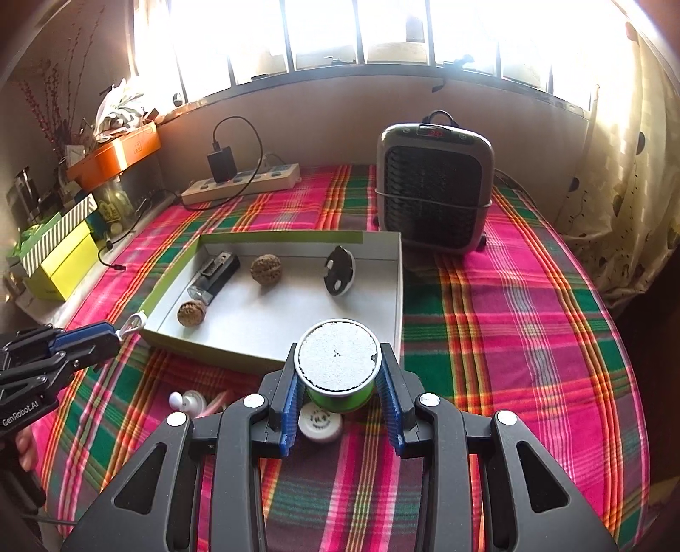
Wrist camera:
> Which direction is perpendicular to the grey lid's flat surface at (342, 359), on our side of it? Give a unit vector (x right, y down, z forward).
(-0.02, -0.69, -0.72)
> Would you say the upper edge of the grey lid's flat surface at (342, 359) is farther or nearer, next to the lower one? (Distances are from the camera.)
Farther.
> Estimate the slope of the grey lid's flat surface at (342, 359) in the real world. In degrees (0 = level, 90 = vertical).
6°.
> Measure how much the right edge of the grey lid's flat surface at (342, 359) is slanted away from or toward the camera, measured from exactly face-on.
1° toward.
